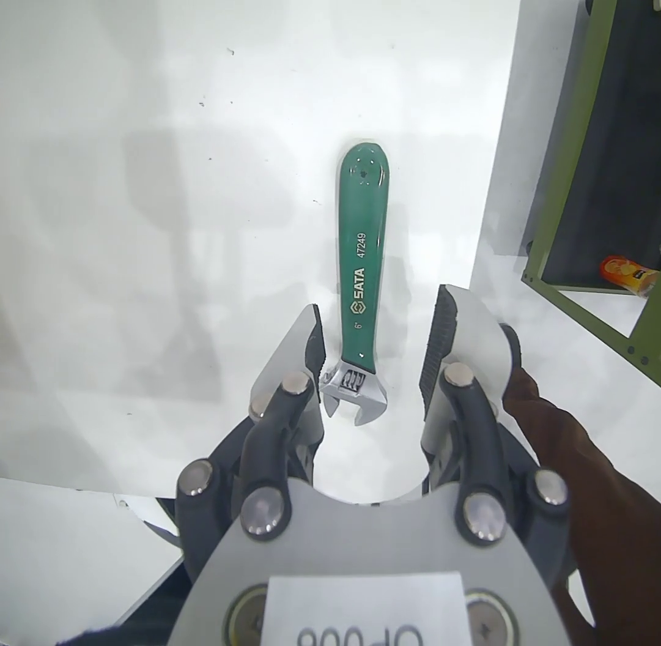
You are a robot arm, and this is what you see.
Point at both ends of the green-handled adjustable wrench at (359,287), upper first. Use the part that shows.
(366,142) and (352,424)

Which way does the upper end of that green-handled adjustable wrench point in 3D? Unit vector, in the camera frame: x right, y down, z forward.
x=0.00, y=-0.87, z=-0.49

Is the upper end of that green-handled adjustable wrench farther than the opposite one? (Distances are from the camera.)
no

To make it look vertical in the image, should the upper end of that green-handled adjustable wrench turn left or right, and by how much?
turn it 3° left

